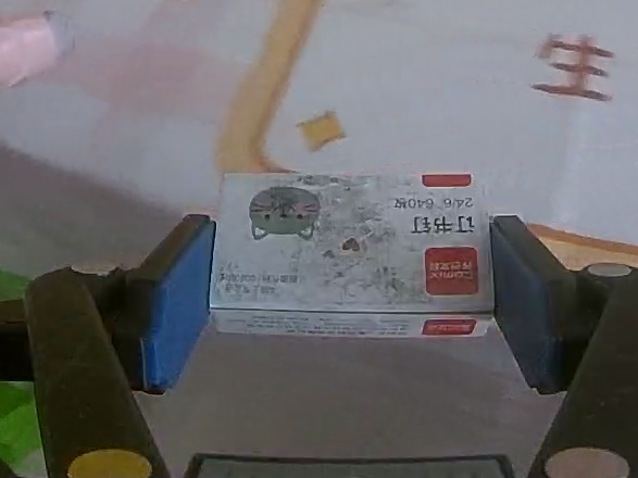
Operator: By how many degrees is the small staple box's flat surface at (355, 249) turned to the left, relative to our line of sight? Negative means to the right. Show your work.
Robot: Normal (right, down, forward): x=-0.06, y=-0.44, z=-0.90
Result: 1
